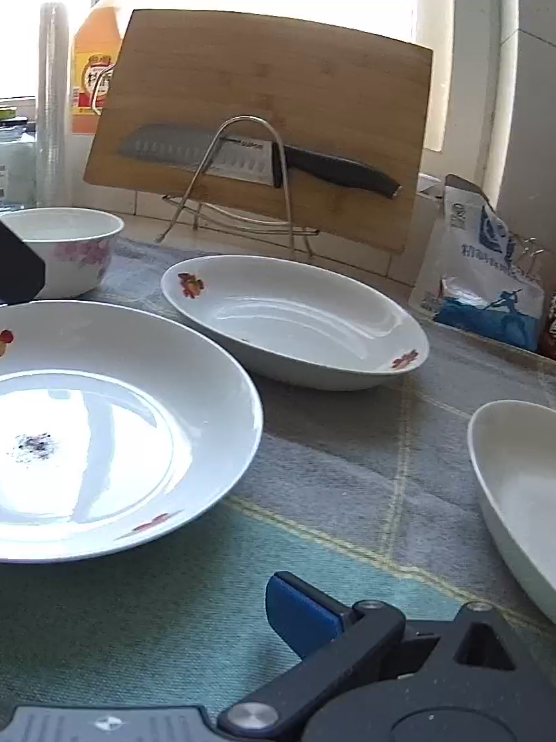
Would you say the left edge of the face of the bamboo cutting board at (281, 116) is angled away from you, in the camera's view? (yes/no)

Yes

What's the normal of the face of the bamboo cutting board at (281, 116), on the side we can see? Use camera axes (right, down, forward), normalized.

x=-0.13, y=0.03, z=-0.99

